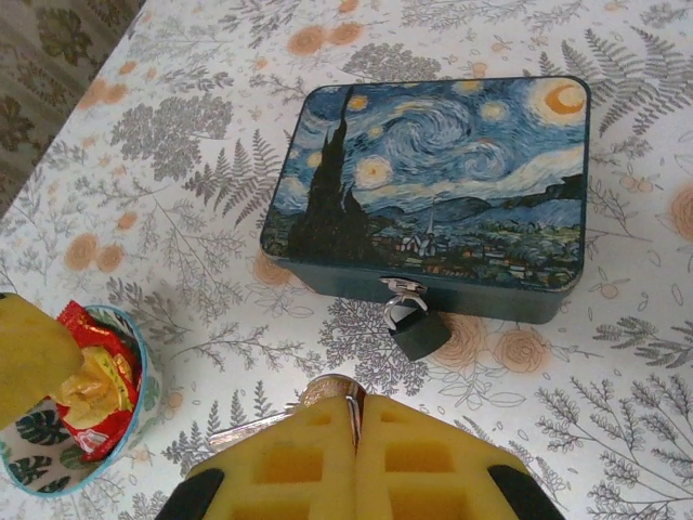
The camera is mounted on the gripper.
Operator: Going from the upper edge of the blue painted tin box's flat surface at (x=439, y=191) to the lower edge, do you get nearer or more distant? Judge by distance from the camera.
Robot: nearer
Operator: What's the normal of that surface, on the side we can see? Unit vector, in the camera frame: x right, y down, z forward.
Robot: [-0.29, -0.37, -0.88]
